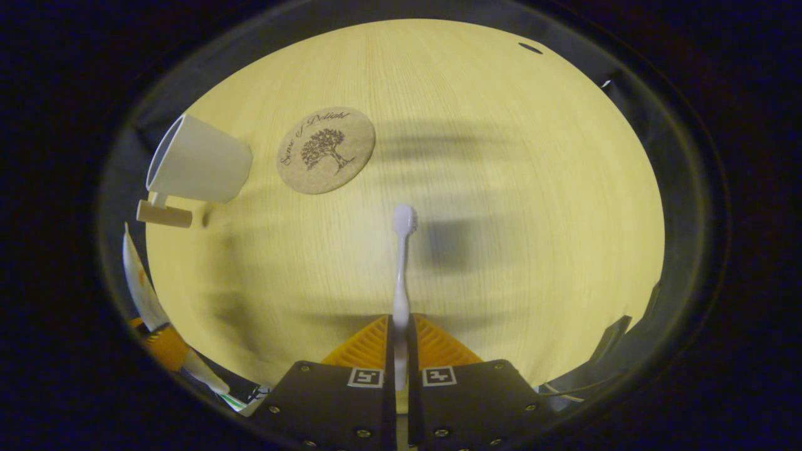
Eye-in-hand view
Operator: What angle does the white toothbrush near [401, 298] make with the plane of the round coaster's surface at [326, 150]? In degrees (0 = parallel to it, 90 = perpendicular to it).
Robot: 7 degrees
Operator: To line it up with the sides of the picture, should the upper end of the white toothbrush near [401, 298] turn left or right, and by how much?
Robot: turn it 1 degree left
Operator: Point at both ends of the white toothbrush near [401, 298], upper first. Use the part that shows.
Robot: [402, 204] and [399, 390]
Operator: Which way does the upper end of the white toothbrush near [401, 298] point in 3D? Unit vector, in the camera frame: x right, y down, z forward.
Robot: [0.01, -0.97, 0.22]
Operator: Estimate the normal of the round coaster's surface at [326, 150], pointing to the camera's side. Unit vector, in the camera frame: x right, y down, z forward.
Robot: [-0.05, -0.10, -0.99]
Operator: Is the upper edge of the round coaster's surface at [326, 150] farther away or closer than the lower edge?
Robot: farther away
